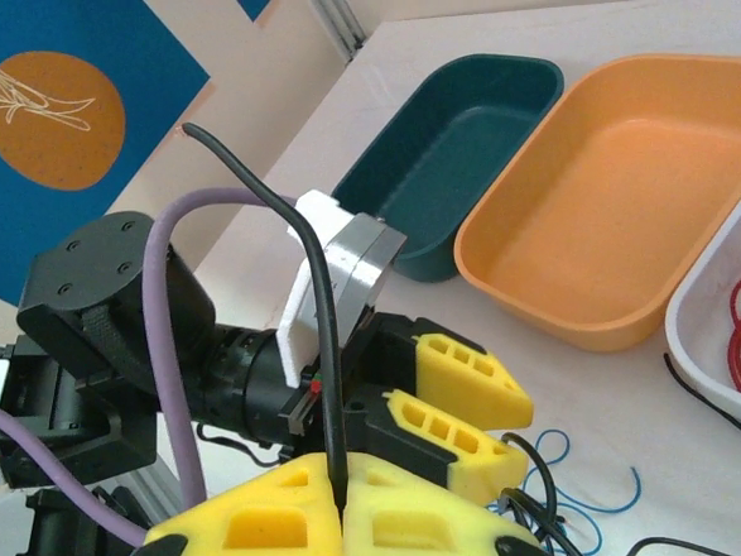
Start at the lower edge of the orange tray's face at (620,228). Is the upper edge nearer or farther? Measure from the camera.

farther

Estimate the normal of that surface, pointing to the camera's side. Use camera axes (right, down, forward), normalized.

x=-0.47, y=-0.50, z=-0.73

